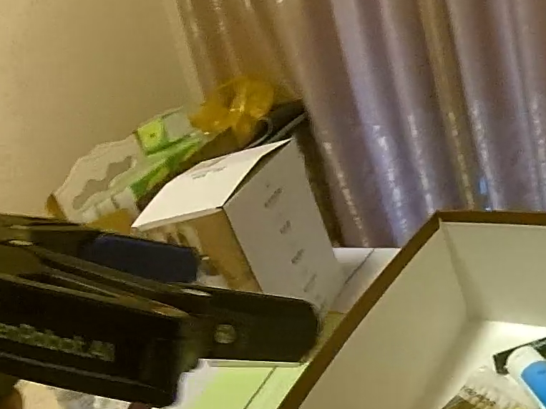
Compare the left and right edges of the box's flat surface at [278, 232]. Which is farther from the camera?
Right.

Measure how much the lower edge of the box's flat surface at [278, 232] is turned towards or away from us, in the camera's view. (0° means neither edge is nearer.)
10 degrees towards.

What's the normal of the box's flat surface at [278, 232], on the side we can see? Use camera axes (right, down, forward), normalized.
(0.79, -0.12, -0.60)

